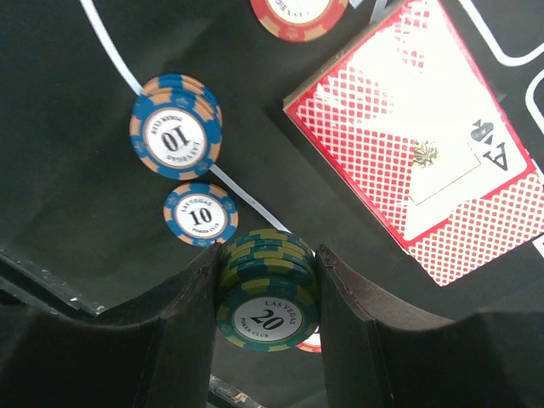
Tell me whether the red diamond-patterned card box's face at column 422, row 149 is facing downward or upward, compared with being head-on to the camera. Down.
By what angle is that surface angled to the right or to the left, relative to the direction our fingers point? Left by 1 degree.
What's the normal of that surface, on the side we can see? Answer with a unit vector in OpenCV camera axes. x=-0.02, y=0.48, z=-0.88
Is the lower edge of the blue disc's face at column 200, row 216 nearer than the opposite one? Nope.
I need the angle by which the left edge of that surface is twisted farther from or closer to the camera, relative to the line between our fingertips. Farther by 1 degree.
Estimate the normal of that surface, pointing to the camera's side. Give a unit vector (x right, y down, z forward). x=-0.03, y=0.47, z=-0.88
